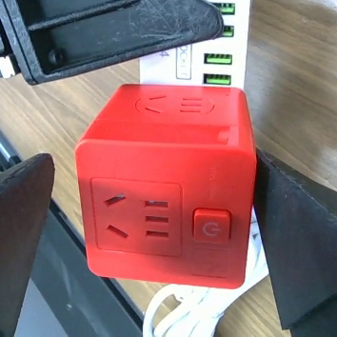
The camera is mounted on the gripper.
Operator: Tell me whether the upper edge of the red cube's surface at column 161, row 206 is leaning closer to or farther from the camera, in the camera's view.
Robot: Closer
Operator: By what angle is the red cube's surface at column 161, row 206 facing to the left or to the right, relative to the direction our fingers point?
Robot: 11 degrees left
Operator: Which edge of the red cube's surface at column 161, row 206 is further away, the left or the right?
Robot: Left
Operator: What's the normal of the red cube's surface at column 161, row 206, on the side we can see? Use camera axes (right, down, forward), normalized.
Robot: (-0.16, 0.44, -0.89)
